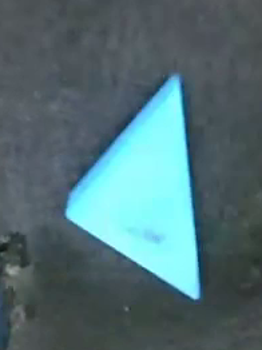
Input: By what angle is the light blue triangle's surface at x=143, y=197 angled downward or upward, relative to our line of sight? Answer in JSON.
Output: {"direction": "down", "degrees": 28}
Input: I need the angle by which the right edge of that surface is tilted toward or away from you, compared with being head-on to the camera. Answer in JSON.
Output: {"direction": "away", "degrees": 1}
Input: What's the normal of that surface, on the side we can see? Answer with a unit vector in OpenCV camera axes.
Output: x=-0.01, y=0.44, z=-0.90
